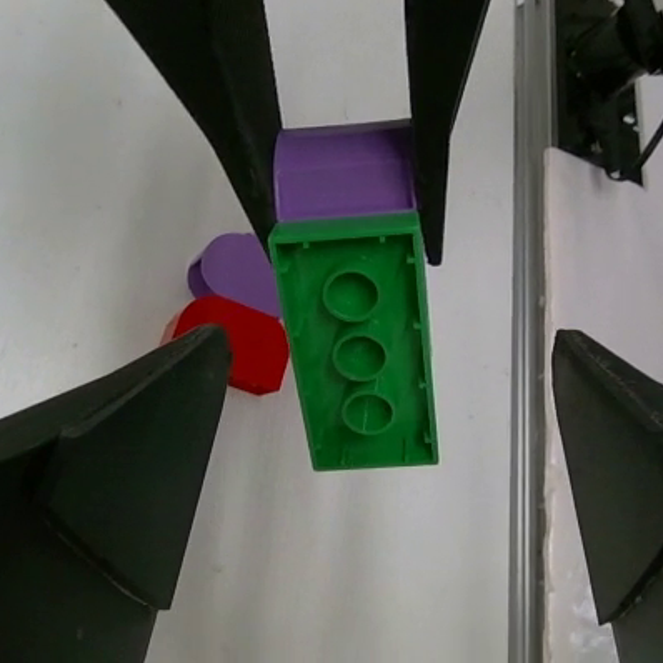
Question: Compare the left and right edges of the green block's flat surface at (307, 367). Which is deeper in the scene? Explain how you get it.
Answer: Normal (right, down, forward): (-0.11, 0.46, -0.88)
Result: Left

